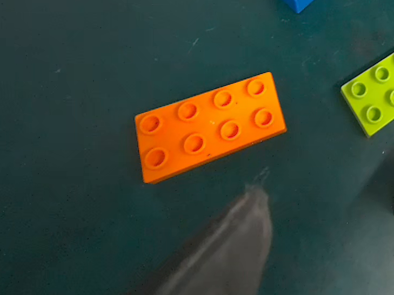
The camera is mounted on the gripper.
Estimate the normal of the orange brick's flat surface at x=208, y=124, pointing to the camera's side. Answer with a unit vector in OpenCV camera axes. (-0.31, -0.12, -0.94)
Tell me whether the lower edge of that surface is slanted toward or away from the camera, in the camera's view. Toward.
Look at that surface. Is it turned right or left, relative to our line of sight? Left.
